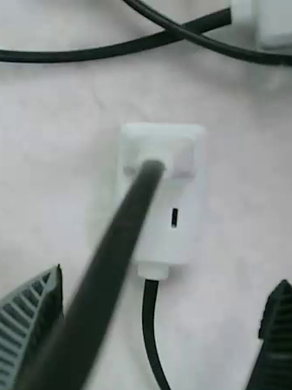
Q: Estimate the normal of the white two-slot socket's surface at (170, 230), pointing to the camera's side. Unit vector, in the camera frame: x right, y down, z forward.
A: [0.00, 0.18, -0.98]
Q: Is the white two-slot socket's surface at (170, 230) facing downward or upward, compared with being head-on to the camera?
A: Downward
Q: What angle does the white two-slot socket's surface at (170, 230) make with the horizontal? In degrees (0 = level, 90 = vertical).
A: 4°
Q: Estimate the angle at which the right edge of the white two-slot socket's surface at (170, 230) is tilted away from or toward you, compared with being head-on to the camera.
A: Away from me by 3°
